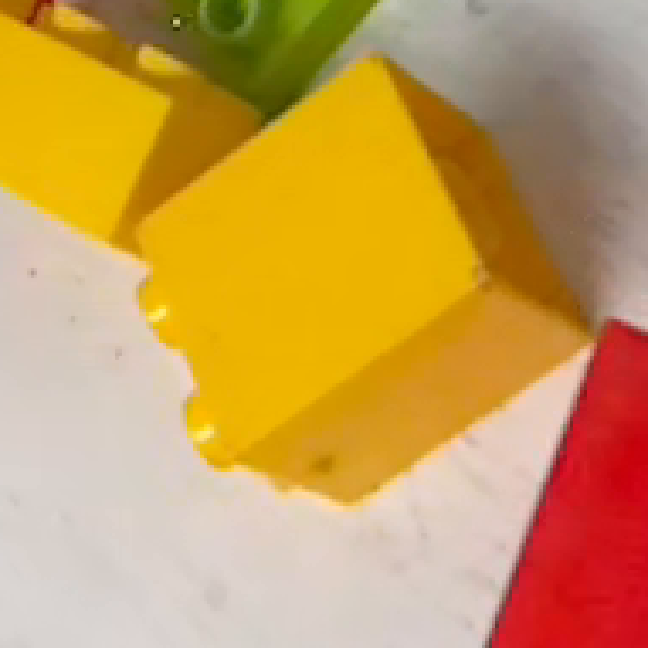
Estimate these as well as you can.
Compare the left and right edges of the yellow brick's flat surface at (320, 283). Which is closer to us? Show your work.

Normal (right, down, forward): x=-0.47, y=-0.20, z=-0.86
Result: The right edge.

